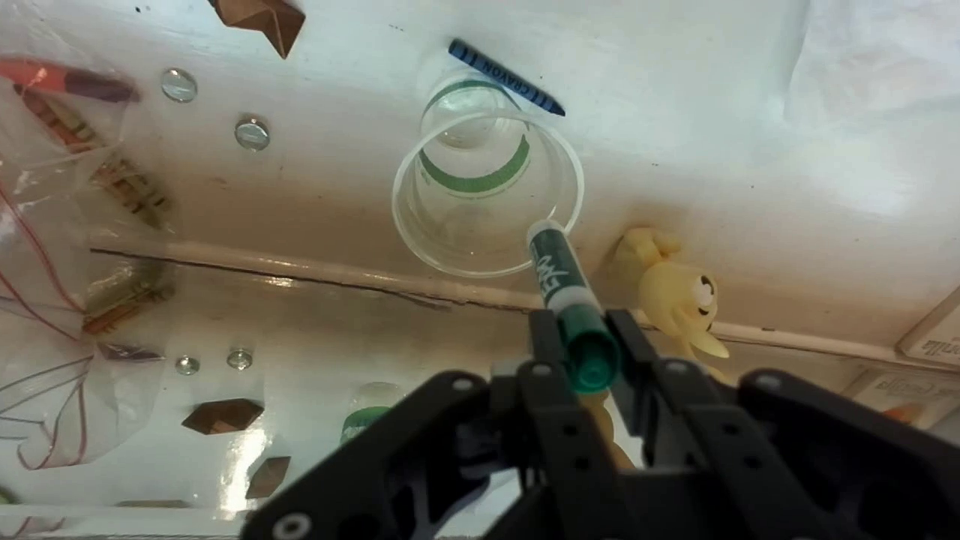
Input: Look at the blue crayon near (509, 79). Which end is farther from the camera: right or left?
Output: the right end
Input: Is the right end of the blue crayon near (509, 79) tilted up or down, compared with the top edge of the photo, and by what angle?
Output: down by 31°
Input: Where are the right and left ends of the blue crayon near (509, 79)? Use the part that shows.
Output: (566, 114) and (450, 44)
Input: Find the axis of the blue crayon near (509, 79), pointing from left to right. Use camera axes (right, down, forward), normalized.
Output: (0.84, 0.34, 0.42)
